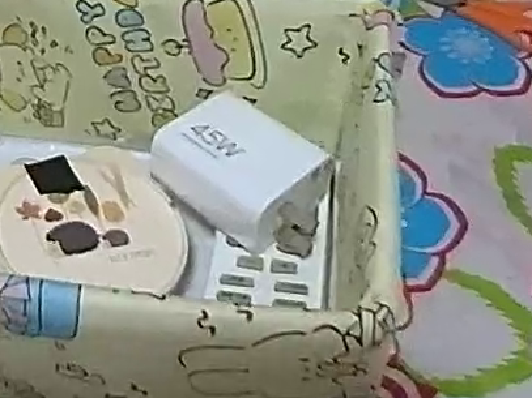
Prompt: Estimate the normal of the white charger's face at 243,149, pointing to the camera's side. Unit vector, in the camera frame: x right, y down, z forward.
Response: x=0.10, y=-0.67, z=-0.73

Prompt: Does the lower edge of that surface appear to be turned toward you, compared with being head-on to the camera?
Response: Yes

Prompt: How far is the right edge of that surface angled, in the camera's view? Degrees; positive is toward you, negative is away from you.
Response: -7

